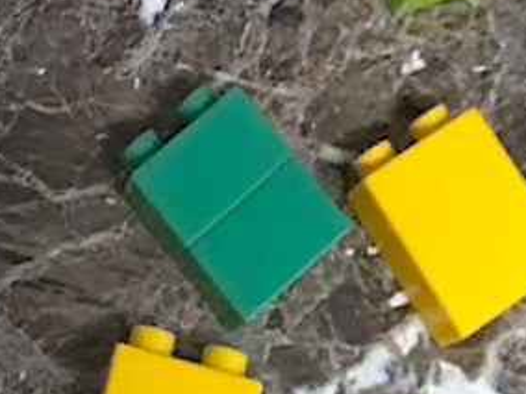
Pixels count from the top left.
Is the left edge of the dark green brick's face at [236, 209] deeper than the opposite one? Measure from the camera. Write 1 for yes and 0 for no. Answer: 0
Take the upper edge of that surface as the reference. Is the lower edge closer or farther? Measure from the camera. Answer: closer
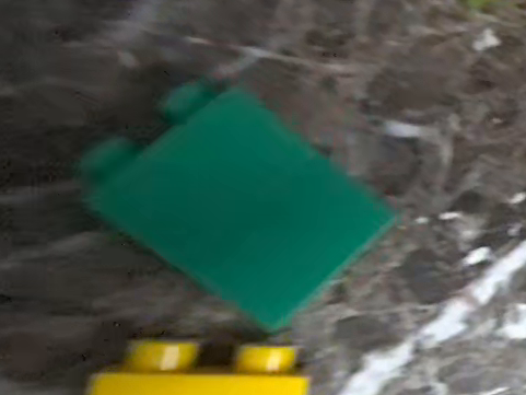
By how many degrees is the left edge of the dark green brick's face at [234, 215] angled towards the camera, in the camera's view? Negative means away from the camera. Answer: -4
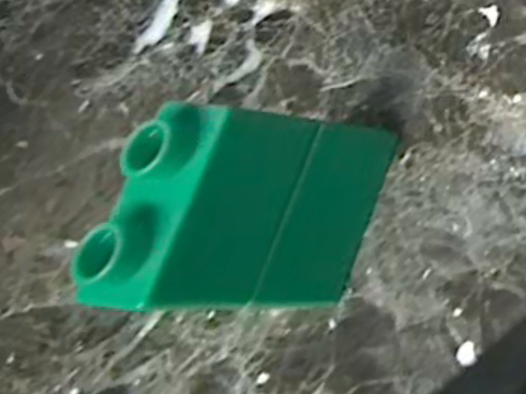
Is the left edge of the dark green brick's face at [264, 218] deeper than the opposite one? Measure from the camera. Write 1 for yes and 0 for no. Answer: 0
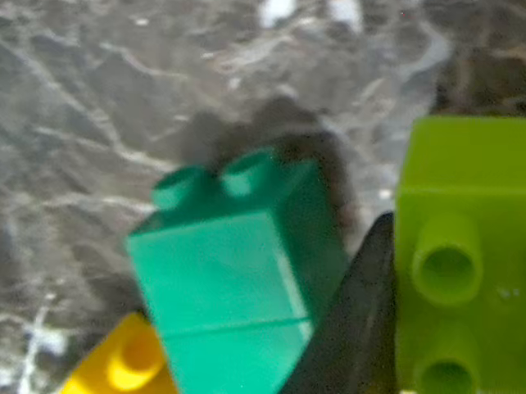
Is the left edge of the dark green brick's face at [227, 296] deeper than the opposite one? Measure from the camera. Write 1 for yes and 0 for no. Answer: 1
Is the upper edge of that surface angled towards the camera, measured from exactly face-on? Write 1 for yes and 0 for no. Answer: 1
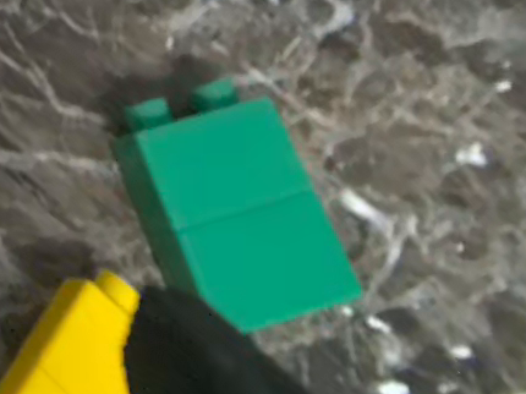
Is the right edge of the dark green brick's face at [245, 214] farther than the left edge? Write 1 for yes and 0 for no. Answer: 1
